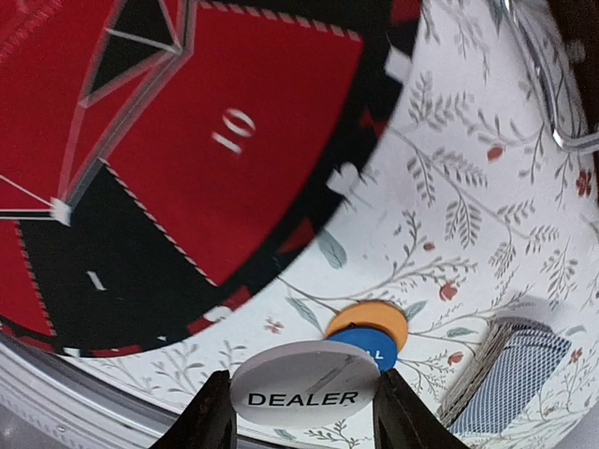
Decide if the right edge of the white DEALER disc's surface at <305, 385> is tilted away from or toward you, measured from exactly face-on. Away
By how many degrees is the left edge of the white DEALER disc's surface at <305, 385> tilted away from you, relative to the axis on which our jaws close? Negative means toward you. -5
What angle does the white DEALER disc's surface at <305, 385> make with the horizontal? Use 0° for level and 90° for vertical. 6 deg
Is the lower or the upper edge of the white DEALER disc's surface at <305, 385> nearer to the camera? Upper
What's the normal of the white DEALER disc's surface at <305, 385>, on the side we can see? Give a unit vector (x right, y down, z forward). x=0.08, y=0.38, z=-0.92
